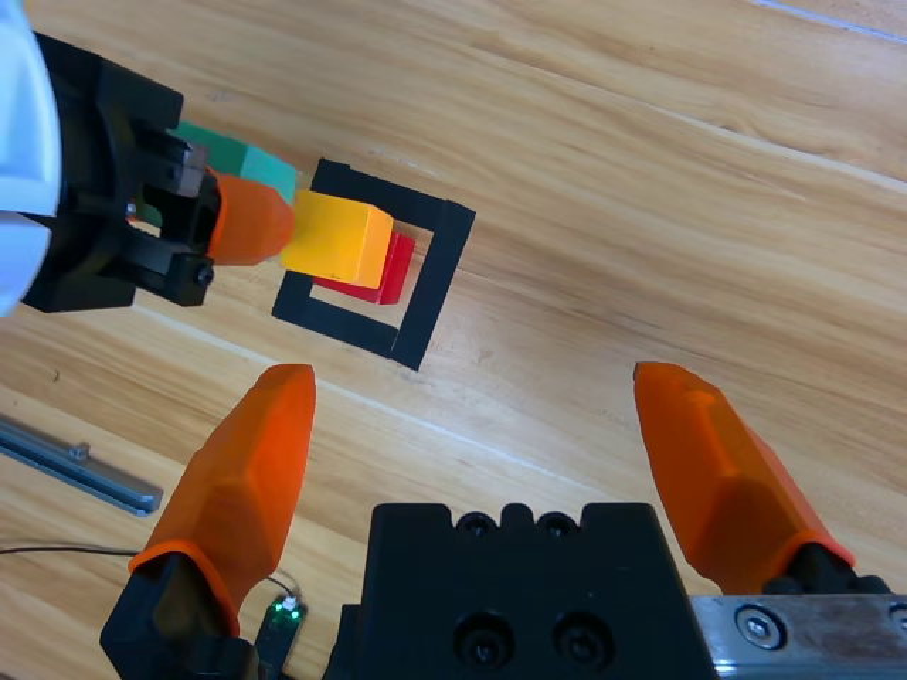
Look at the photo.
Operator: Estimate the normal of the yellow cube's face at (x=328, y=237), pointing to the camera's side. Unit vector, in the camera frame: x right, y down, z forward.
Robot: [-0.18, 0.05, -0.98]
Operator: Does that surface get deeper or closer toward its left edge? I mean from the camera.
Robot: deeper
